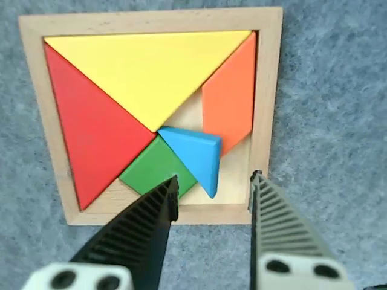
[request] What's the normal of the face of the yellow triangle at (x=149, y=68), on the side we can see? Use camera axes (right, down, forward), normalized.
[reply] (-0.03, 0.39, -0.92)
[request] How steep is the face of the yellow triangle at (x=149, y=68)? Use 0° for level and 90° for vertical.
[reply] 2 deg
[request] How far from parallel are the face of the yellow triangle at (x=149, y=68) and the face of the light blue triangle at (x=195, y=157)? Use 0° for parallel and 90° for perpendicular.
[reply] 19 deg
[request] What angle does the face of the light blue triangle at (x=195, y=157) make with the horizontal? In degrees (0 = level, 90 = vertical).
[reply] 18 deg
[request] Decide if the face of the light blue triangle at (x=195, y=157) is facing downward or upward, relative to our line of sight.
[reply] down
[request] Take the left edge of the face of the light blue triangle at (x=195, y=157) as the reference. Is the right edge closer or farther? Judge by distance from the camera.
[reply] closer
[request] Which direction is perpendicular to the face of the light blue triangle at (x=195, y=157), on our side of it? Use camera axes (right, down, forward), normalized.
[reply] (-0.34, 0.45, -0.83)
